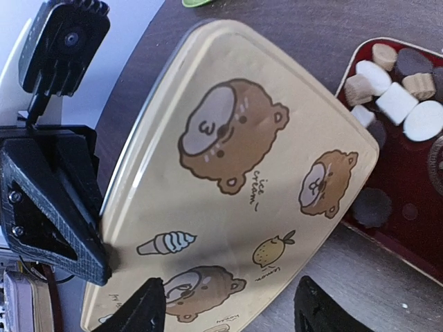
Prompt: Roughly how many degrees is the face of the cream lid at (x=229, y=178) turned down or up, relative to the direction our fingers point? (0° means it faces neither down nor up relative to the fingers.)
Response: down by 4°

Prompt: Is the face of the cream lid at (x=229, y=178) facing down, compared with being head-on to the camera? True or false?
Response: true

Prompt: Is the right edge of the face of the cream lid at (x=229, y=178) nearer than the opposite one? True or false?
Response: false

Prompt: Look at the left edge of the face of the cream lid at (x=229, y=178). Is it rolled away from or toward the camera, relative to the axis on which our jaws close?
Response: toward

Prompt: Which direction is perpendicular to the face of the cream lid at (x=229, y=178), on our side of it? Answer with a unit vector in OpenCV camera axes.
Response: [0.35, 0.43, -0.83]

